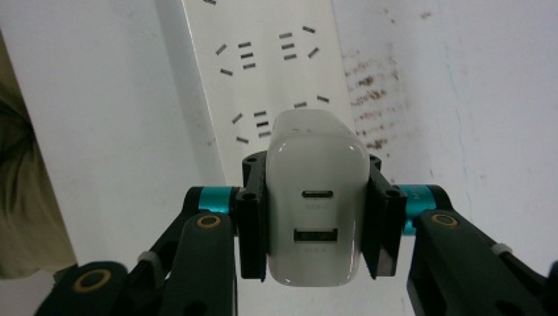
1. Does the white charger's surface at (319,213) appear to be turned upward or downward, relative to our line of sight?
Down
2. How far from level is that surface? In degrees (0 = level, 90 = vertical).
9°
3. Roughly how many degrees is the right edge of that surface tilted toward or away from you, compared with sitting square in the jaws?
0°
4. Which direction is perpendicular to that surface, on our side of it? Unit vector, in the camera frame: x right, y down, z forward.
x=0.00, y=0.27, z=-0.96
